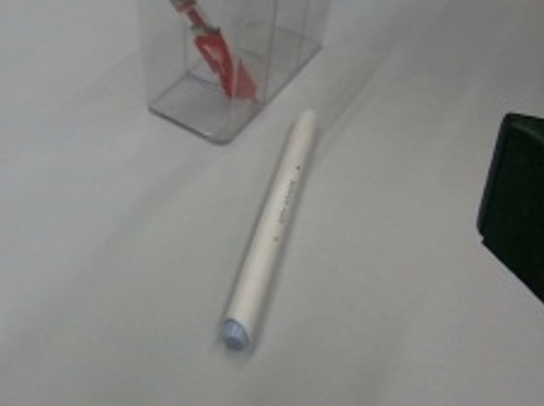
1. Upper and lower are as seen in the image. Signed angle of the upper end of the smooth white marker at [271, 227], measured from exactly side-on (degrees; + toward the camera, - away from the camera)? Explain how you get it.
Ends: upper [309, 111]; lower [231, 348]
Axis, lower to upper (right, down, forward): x=0.25, y=-0.73, z=0.63
Result: -39
